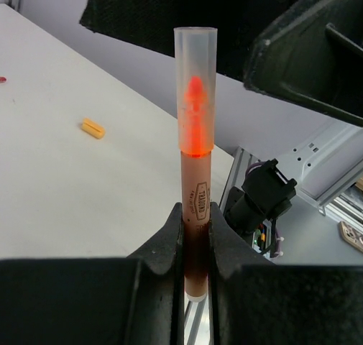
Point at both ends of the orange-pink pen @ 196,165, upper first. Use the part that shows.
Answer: 195,27 and 197,300
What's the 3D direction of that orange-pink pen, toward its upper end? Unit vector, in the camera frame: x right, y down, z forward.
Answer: (-0.03, -0.89, -0.46)
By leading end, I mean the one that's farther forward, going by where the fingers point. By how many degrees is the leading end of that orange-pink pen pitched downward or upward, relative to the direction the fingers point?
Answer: Up by 67 deg.
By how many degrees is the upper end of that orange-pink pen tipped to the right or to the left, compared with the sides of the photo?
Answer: 0 deg.
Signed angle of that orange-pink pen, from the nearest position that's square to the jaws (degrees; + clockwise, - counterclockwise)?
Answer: 0
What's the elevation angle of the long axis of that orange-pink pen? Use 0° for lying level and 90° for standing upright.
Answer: 58 deg.
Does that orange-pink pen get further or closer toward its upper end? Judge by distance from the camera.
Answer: Closer.
